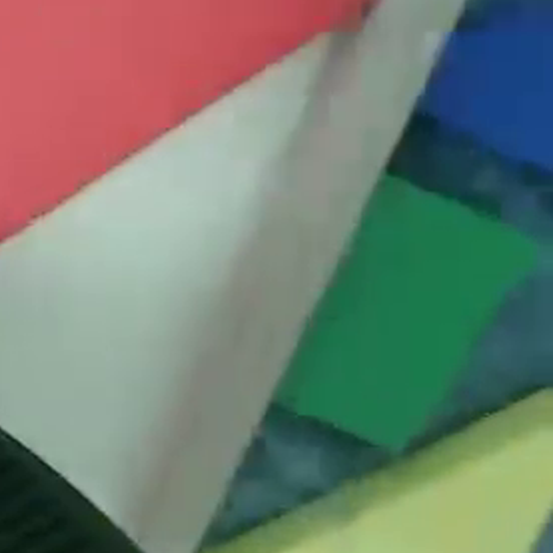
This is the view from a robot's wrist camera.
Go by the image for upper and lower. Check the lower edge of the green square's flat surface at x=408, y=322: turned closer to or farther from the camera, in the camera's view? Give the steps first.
Normal (right, down, forward): x=0.31, y=0.31, z=-0.90
Result: Farther.
